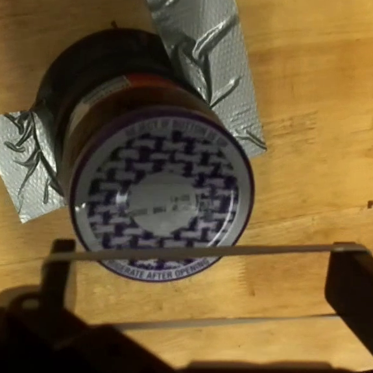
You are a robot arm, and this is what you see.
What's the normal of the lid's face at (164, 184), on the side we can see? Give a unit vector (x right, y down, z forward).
(0.23, 0.35, -0.91)
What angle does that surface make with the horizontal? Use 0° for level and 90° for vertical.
2 degrees.
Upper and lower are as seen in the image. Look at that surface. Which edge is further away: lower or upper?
The lower edge.
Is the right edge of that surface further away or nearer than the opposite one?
Further away.
